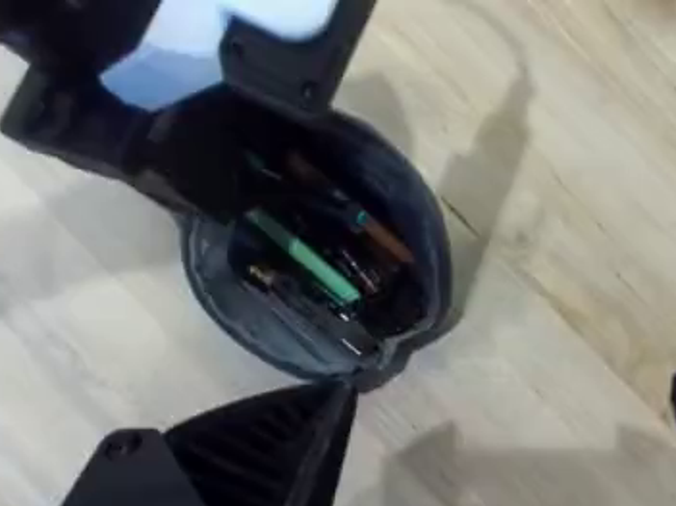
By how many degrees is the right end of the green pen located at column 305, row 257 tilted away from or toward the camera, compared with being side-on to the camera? Toward the camera by 20°
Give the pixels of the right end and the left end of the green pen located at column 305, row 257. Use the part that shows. column 356, row 301 and column 251, row 210
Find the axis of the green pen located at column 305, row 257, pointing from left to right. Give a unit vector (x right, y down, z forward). x=0.71, y=0.63, z=-0.31
